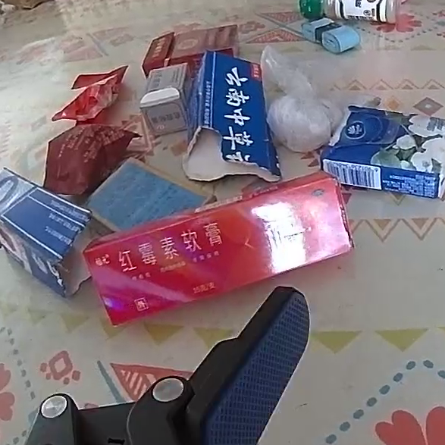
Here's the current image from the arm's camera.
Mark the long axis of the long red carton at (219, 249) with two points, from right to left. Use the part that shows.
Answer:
(348, 209) and (93, 288)
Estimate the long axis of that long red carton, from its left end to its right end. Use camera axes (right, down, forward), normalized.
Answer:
(0.96, -0.28, -0.08)
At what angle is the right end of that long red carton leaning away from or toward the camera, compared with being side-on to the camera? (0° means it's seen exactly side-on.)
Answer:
toward by 7 deg
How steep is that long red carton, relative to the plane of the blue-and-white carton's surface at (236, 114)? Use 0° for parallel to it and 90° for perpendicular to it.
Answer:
16 deg
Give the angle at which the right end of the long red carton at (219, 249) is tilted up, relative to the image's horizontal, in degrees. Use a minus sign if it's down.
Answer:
17
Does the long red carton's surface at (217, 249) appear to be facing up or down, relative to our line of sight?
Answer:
down
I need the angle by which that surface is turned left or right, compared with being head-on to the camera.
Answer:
left by 2 deg
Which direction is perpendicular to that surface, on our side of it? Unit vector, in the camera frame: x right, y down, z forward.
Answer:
(-0.02, 0.22, -0.98)
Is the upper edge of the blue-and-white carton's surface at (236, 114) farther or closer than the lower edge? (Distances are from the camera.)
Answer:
farther
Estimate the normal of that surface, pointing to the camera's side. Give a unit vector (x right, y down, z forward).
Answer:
(0.07, -0.48, -0.87)
